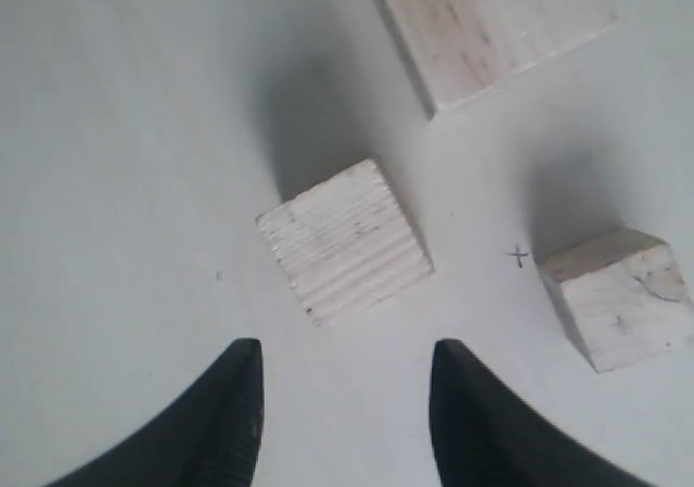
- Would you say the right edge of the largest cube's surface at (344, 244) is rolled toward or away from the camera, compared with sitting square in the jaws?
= toward the camera
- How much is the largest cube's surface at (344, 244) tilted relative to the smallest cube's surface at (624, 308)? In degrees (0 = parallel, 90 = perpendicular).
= 2°
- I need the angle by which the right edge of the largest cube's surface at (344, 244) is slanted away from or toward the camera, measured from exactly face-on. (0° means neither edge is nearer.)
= 8° toward the camera
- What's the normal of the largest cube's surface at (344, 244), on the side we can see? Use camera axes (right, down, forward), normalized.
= (-0.13, 0.13, -0.98)
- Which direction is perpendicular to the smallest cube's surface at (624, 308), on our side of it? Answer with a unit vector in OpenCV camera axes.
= (-0.12, 0.17, -0.98)
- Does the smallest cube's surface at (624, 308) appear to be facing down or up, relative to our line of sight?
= down
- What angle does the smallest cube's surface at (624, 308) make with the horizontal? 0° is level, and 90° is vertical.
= 0°
